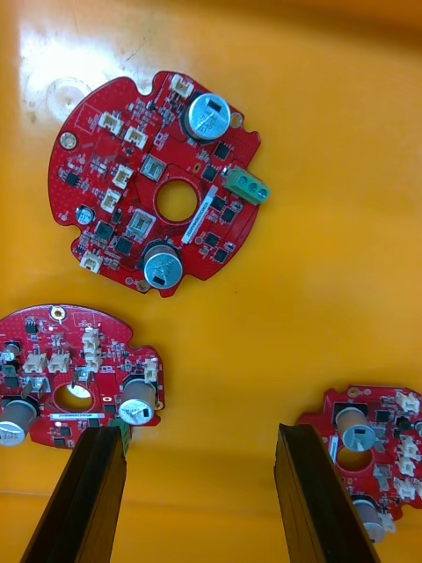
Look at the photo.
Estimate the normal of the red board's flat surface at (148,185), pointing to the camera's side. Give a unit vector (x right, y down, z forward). x=0.20, y=0.35, z=-0.91
